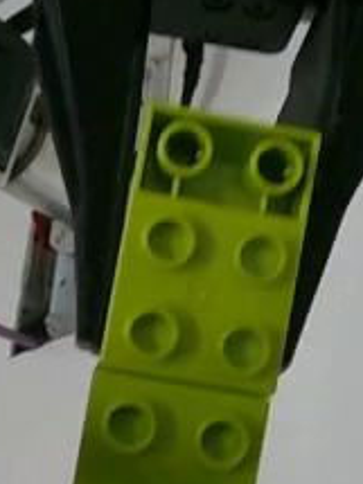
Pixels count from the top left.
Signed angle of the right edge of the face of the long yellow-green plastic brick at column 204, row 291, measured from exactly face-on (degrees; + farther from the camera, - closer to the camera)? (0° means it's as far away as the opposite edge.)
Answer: 7
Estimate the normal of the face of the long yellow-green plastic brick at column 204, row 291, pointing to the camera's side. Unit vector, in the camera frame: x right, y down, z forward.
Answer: [0.10, 0.00, -1.00]
